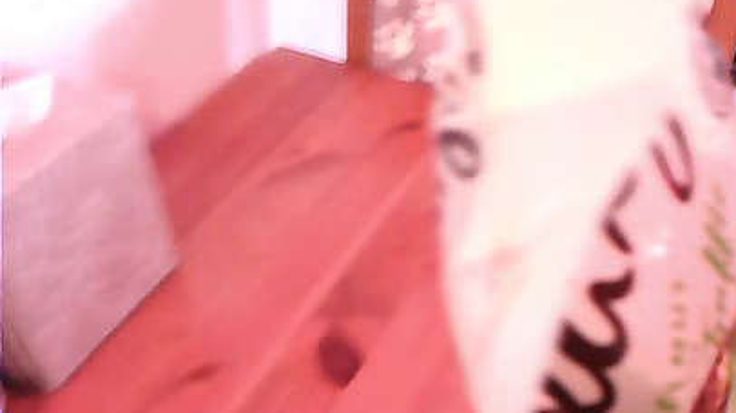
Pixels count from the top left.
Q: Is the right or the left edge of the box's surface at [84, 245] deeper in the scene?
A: Right.
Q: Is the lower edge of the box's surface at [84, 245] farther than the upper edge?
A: Yep.
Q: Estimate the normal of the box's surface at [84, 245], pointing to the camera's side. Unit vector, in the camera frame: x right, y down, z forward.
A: x=0.88, y=0.26, z=-0.39
